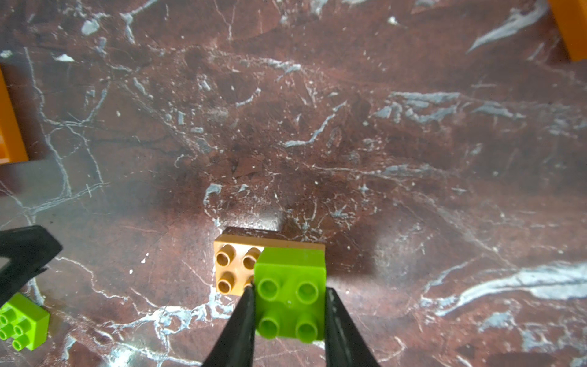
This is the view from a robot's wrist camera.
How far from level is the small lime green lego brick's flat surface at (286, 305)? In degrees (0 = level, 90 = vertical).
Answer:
13 deg
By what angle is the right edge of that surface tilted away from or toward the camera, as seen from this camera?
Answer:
7 deg toward
